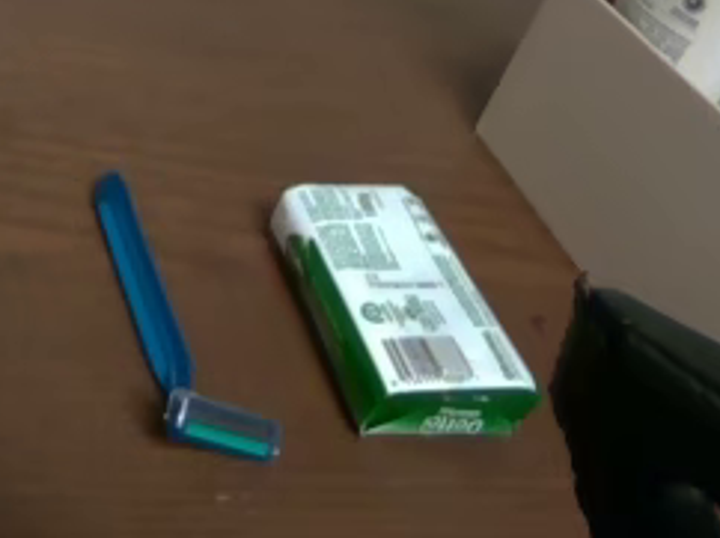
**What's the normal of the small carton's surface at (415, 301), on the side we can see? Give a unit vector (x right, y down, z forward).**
[0.35, -0.66, -0.66]

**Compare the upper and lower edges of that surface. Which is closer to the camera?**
lower

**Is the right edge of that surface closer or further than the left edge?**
further

